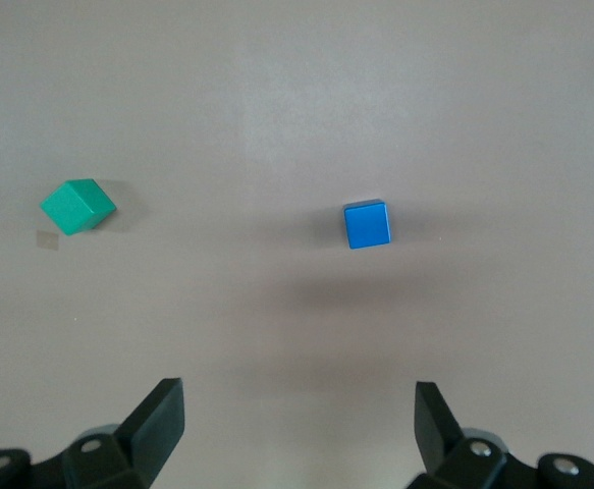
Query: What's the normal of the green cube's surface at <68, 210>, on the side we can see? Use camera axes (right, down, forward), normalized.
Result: x=-0.10, y=0.21, z=-0.97
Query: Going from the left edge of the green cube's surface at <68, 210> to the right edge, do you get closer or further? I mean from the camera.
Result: closer
